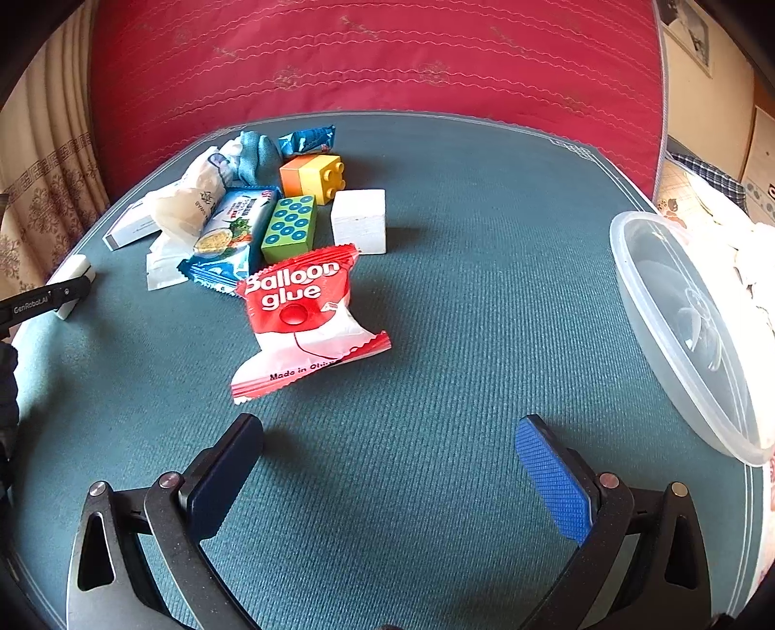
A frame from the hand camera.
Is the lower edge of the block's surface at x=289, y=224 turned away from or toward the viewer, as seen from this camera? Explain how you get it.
Normal (right, down, forward): (-0.01, -0.62, -0.78)
Result: toward the viewer
